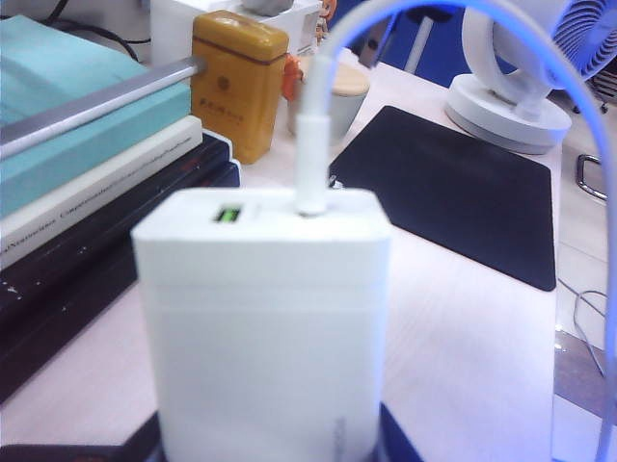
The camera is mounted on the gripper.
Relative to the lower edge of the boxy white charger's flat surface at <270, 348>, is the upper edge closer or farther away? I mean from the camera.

Closer.

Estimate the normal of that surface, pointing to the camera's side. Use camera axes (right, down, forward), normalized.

(0.01, 0.27, -0.96)

